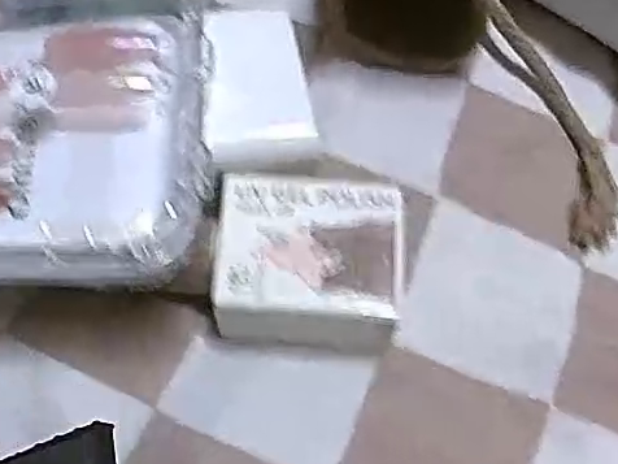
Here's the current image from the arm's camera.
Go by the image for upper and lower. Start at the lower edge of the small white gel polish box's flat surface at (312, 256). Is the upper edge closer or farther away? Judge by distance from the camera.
Farther away.
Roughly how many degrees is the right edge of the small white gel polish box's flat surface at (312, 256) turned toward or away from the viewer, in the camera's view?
2° away.
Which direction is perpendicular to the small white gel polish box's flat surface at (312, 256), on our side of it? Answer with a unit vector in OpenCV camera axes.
[0.03, -0.44, -0.90]
